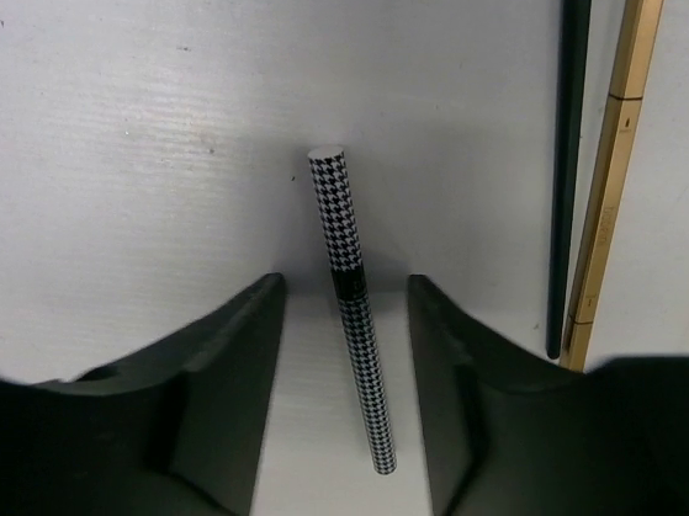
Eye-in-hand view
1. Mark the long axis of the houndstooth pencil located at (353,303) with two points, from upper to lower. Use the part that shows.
(323,146) and (387,474)
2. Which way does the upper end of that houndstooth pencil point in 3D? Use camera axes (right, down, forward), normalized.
x=-0.16, y=-0.83, z=-0.54
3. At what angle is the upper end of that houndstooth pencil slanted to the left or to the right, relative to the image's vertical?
left by 11°
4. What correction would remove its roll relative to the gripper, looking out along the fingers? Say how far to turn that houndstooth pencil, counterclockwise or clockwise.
turn it CW by 9°
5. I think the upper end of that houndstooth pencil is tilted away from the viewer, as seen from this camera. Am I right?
no
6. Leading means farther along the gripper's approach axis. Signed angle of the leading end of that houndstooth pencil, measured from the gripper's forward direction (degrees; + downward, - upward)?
-69
